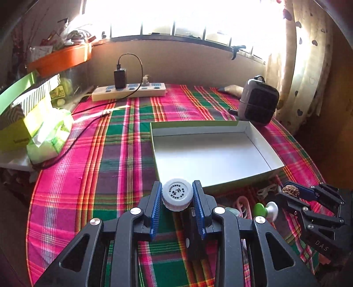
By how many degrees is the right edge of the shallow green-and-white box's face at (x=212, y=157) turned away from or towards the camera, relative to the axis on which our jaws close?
Away from the camera by 5 degrees.
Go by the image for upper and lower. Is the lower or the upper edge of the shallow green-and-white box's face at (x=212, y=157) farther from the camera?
The upper edge.
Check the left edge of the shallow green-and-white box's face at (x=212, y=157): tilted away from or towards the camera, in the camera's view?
Towards the camera.
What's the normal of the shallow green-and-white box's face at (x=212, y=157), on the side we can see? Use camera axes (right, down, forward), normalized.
[0.11, -0.72, -0.68]
